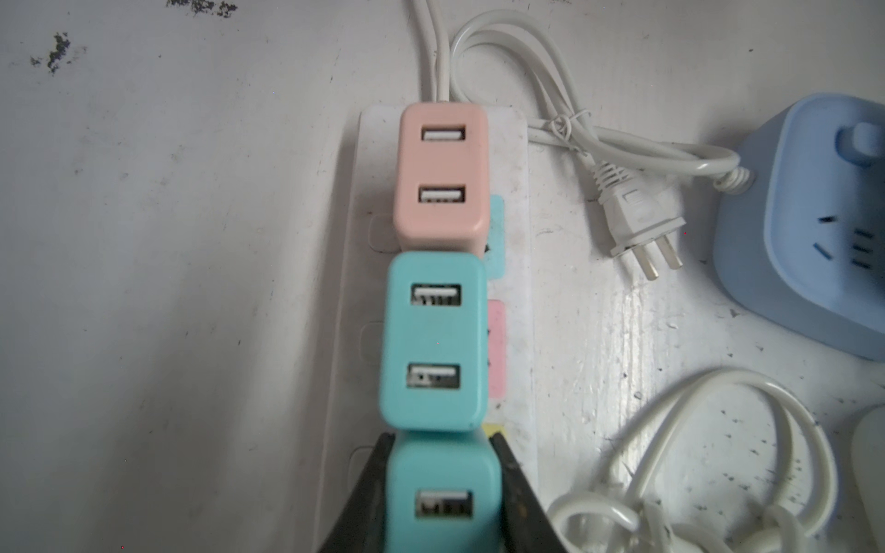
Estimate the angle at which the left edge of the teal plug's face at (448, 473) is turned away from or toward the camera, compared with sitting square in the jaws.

1 deg away.

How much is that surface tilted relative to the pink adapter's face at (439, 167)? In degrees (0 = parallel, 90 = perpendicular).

5 deg.

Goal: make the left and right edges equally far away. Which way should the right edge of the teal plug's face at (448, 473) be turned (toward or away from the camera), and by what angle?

Turn it 1 deg toward the camera.

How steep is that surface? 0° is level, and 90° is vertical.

3 deg.

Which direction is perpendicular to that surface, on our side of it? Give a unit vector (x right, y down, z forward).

[-0.01, -0.18, -0.98]

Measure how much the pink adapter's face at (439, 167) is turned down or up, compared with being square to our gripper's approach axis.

43 deg up.

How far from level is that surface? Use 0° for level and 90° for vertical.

3 deg.

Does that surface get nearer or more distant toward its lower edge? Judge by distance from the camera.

Nearer.

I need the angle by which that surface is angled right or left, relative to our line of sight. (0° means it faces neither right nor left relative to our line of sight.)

3 deg left.

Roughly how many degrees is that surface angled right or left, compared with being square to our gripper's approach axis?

4 deg left.

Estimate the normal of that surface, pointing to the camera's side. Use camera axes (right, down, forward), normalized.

[-0.03, -0.26, -0.96]

